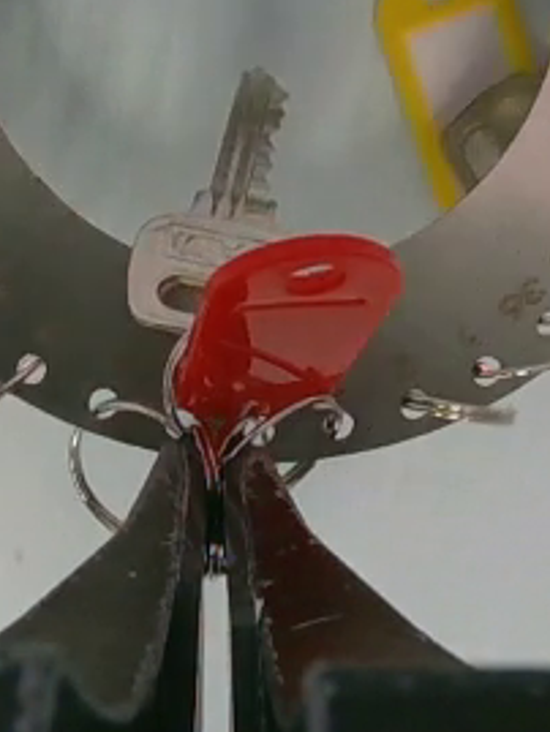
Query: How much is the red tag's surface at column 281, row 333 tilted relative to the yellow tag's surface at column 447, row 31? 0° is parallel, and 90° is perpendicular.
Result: 34°
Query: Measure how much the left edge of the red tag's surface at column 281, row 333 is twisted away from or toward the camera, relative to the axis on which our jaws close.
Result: Toward by 4°
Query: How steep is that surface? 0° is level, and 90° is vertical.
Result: 27°
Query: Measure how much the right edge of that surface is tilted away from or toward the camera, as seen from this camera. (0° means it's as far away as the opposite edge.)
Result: Away by 8°
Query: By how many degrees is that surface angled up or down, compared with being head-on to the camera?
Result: Down by 45°
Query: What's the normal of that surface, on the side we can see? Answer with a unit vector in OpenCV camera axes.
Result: (0.09, 0.72, -0.68)
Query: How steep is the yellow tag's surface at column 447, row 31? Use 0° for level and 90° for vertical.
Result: 7°
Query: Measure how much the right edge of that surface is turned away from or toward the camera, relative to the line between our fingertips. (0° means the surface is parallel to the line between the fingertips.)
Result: Toward by 7°
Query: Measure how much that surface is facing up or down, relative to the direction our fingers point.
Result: Up by 38°
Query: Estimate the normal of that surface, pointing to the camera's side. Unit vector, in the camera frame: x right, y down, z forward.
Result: (-0.08, 0.24, -0.97)
